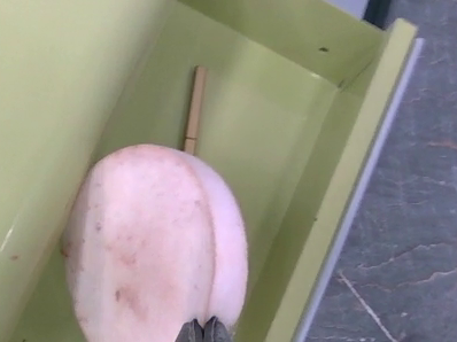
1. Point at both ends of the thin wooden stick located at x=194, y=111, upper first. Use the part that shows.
x=201, y=66 and x=189, y=154
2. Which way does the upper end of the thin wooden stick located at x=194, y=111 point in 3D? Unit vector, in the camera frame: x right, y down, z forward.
(0.12, -0.94, 0.33)
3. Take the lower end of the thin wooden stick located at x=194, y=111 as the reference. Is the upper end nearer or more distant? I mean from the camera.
More distant.
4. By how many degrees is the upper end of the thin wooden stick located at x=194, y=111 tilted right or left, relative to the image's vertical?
Right by 8 degrees.
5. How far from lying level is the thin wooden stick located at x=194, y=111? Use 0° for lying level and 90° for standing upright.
1 degree.
